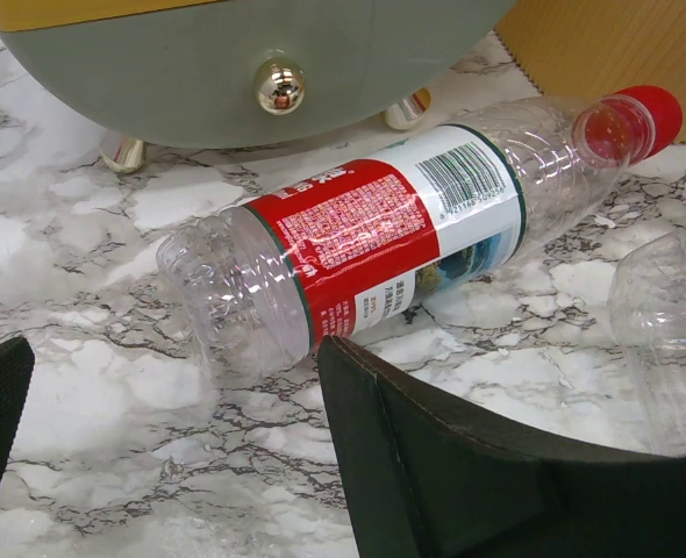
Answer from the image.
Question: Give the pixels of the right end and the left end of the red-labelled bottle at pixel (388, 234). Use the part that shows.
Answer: (680, 108) and (182, 323)

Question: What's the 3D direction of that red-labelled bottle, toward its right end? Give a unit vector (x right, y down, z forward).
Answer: [0.83, -0.38, 0.41]

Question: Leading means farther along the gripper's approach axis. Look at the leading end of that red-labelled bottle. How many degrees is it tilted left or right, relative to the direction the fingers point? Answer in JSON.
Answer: {"direction": "right", "degrees": 67}

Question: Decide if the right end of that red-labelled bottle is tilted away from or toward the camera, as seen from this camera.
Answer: Away.

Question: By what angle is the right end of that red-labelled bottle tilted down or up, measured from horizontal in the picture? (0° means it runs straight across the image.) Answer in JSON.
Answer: {"direction": "up", "degrees": 23}

